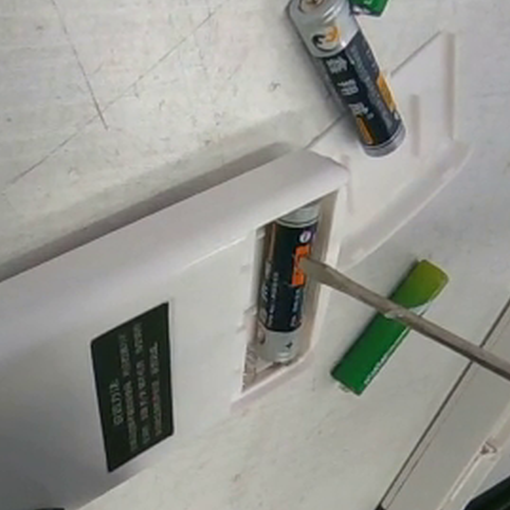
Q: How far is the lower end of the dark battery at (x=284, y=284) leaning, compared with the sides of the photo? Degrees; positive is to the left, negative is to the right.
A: 7
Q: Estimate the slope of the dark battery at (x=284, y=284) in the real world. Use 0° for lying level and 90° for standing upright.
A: 3°
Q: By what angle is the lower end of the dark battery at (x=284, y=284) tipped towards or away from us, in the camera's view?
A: 38° away
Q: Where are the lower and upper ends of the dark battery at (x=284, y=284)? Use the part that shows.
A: (x=274, y=363) and (x=294, y=203)
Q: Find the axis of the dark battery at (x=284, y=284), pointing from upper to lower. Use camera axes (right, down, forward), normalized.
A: (-0.06, 0.81, 0.59)
